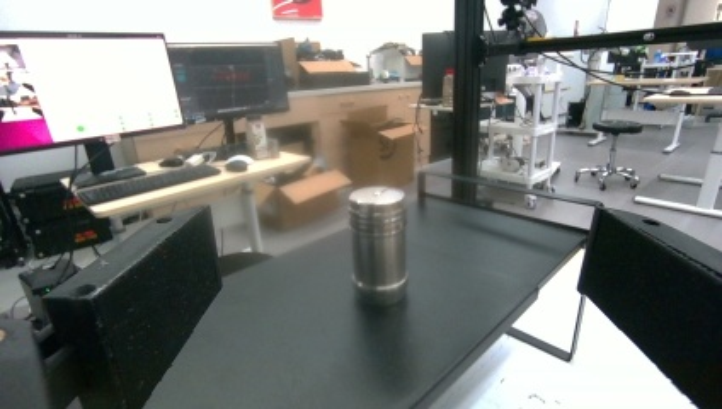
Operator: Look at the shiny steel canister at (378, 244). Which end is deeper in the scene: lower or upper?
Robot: lower
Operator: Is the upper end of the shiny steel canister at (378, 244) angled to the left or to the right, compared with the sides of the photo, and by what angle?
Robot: 4 deg left
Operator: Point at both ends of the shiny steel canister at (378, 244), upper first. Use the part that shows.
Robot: (374, 186) and (382, 304)
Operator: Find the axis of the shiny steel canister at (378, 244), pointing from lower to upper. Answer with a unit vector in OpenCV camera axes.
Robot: (-0.08, -0.95, -0.31)
